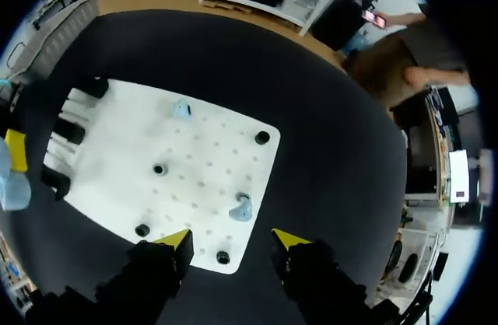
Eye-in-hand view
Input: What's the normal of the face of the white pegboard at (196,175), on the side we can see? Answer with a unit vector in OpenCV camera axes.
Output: (0.25, -0.14, -0.96)
